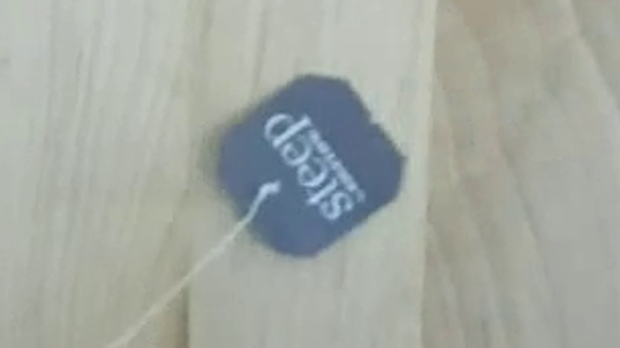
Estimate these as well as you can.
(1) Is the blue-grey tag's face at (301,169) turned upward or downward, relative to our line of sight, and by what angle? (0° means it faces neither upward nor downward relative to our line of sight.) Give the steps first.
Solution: Normal (right, down, forward): [0.03, 0.17, -0.98]
Result: downward by 10 degrees
